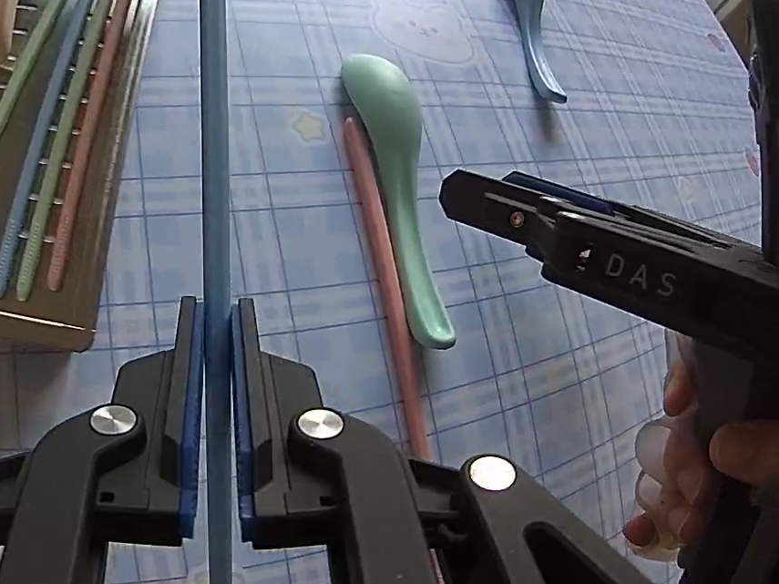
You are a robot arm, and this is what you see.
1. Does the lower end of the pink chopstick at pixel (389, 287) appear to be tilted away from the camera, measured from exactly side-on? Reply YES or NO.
NO
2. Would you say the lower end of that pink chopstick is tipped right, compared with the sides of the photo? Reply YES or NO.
YES
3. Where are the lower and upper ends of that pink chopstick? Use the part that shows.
(419, 460) and (348, 116)
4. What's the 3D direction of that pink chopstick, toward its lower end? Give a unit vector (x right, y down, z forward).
(0.22, 0.96, -0.17)
